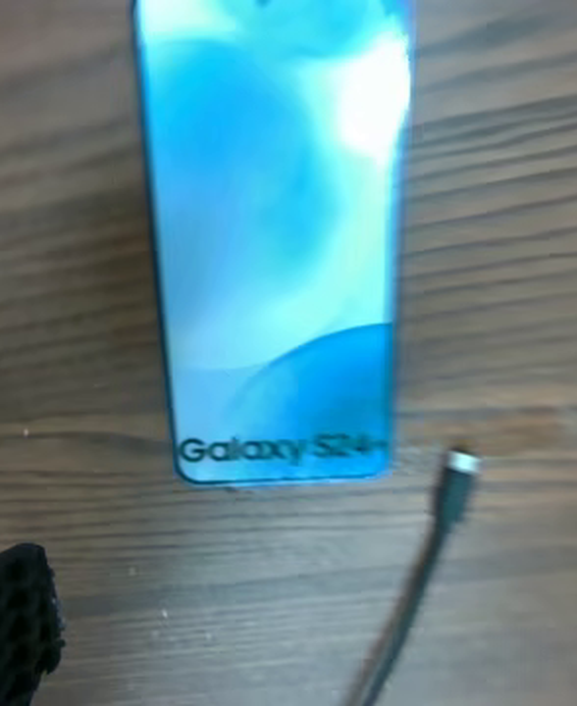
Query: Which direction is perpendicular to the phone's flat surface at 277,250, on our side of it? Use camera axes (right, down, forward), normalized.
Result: [-0.01, 0.32, -0.95]
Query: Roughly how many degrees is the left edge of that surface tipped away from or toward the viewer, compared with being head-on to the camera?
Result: Away by 2°.
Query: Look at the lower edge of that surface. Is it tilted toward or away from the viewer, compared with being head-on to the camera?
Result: Away.
